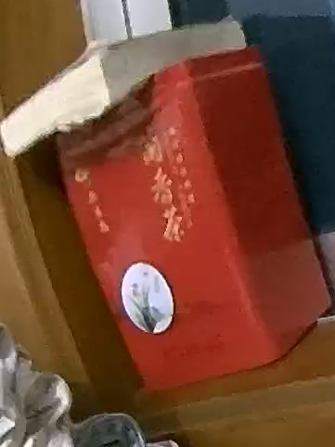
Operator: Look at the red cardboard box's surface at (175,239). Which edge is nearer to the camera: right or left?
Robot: Right
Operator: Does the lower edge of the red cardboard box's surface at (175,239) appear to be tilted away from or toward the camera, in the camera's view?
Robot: Away
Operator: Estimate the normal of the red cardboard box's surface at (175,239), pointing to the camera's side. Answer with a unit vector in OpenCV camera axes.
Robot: [-0.58, 0.29, -0.76]
